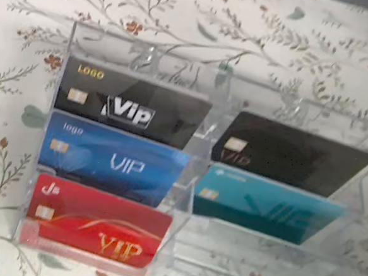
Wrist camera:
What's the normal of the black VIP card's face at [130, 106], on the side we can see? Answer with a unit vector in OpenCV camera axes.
x=0.03, y=0.73, z=-0.68
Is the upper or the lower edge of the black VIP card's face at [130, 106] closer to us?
The upper edge.
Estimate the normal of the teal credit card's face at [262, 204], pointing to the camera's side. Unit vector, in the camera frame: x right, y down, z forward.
x=0.01, y=0.74, z=-0.67
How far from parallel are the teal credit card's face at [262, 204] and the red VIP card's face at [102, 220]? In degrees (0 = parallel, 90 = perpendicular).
17°.
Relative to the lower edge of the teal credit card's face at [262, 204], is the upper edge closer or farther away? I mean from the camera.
Closer.
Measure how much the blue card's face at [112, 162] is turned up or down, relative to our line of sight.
Down by 48°.
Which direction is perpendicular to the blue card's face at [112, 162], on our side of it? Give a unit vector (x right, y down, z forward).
x=0.04, y=0.70, z=-0.71
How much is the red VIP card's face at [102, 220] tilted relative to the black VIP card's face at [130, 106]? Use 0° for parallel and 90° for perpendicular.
16°.
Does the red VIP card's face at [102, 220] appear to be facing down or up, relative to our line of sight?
Down.
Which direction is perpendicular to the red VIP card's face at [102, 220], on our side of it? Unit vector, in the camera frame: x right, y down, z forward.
x=0.14, y=0.53, z=-0.83
